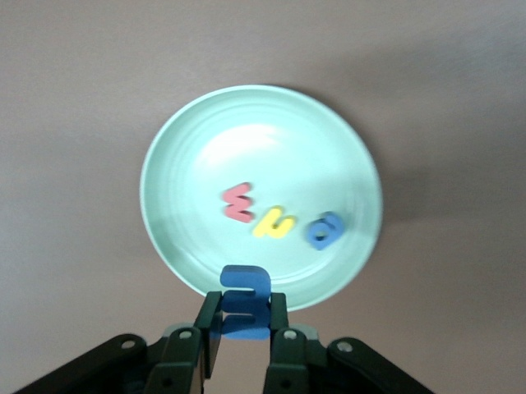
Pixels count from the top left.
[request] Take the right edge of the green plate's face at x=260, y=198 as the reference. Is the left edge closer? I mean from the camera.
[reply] no
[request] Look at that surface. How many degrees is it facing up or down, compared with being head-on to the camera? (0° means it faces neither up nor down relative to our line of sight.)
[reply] down by 19 degrees
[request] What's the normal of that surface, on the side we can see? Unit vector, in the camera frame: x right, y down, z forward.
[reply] (-0.16, 0.32, -0.93)
